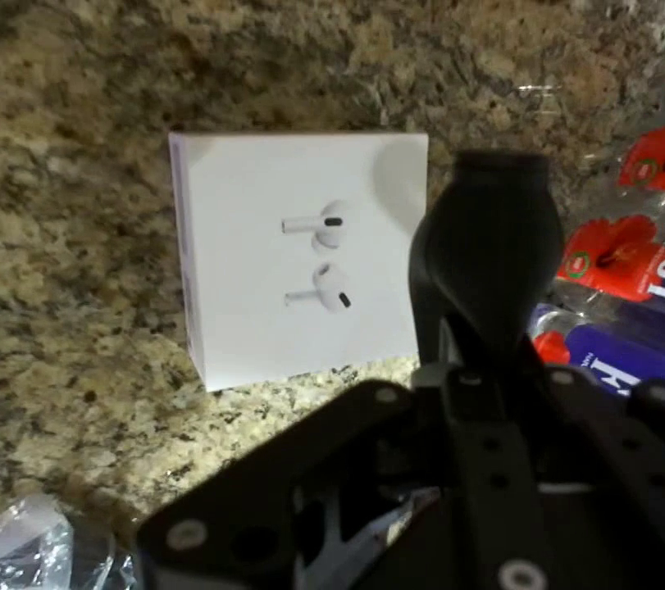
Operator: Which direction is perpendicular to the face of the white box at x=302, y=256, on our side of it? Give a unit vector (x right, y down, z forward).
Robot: [0.37, 0.25, -0.89]
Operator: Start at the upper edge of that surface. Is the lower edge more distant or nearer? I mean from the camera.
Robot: More distant
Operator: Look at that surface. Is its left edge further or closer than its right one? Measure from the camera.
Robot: Closer
